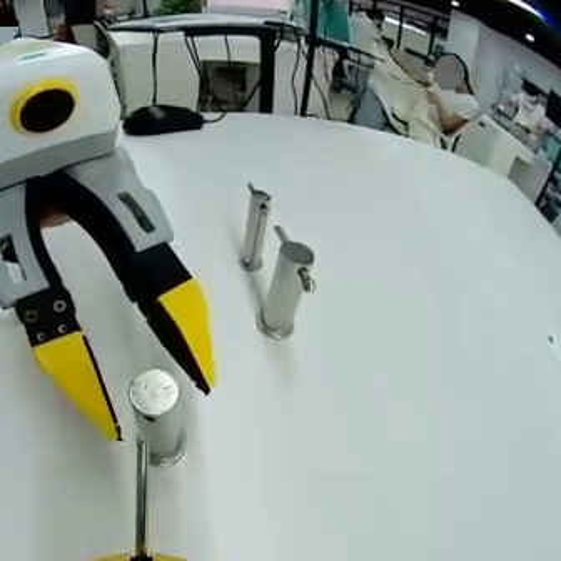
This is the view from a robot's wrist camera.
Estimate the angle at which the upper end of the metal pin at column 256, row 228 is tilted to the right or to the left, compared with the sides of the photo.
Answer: 9 degrees to the right
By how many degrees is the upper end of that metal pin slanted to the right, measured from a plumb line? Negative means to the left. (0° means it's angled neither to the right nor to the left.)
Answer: 1
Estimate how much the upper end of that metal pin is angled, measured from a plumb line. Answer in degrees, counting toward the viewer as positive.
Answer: 1
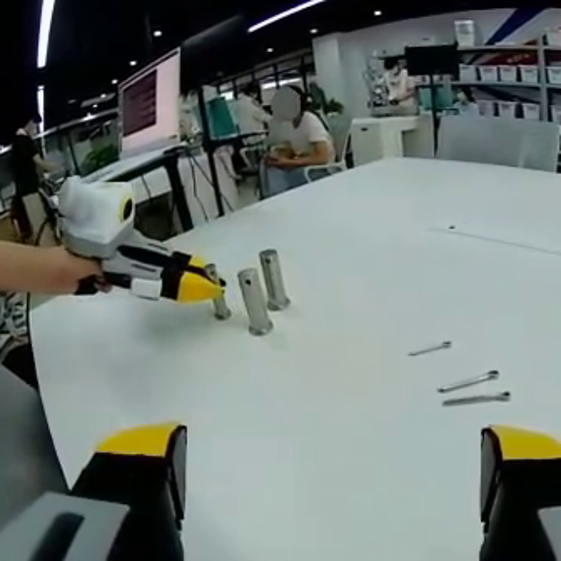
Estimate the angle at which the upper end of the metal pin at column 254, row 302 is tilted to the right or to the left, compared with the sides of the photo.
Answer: 14 degrees to the left
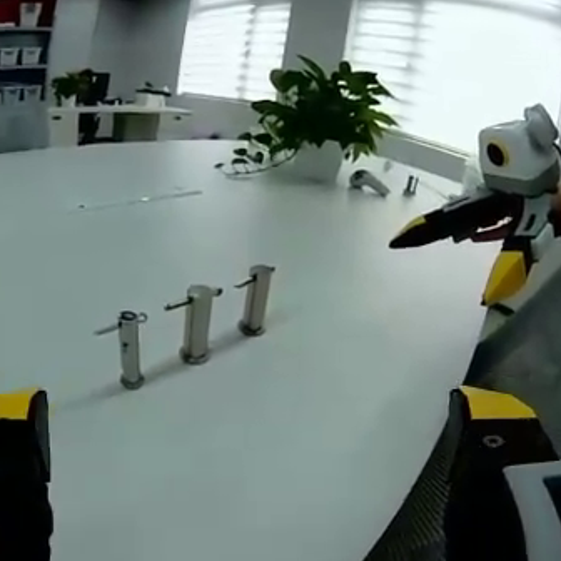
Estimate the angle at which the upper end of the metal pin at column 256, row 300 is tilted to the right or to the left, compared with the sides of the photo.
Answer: 10 degrees to the right
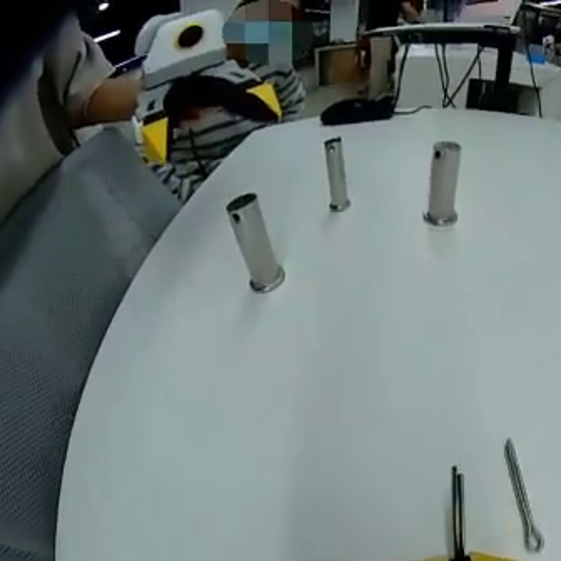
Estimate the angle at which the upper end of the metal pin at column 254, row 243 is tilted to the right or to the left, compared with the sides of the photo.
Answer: 20 degrees to the left
